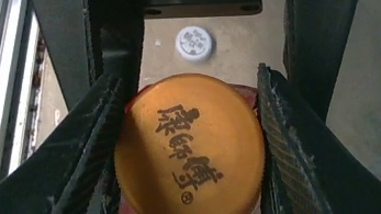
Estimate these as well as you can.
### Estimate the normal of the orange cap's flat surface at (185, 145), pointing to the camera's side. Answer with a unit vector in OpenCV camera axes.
(-0.05, -0.01, -1.00)

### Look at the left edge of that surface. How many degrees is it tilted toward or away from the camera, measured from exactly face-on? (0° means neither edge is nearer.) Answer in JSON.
{"direction": "away", "degrees": 4}

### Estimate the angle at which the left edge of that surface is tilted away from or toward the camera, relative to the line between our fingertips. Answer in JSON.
{"direction": "away", "degrees": 2}

